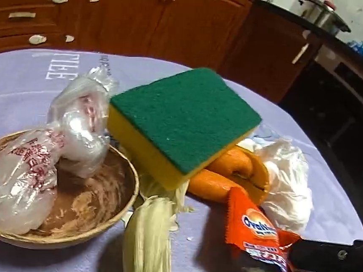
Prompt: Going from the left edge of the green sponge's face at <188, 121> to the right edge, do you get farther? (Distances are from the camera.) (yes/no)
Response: yes

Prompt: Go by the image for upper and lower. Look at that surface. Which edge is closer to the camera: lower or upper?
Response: lower

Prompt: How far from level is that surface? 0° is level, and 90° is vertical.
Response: 20°

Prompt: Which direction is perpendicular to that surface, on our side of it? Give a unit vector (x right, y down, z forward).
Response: [0.34, -0.54, -0.77]

